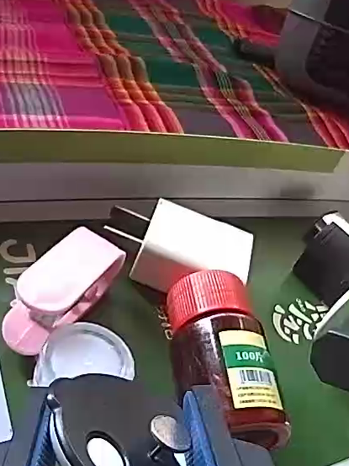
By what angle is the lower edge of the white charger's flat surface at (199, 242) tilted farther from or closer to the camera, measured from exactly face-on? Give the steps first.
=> Normal (right, down, forward): (0.32, -0.69, -0.65)
Result: 47° closer.
